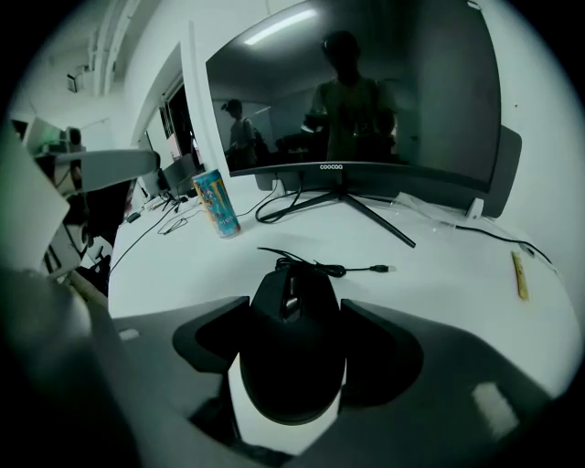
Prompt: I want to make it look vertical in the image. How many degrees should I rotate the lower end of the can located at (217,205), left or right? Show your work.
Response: Ends: lower (232,236); upper (203,172)
Result: Turn it left by 25°

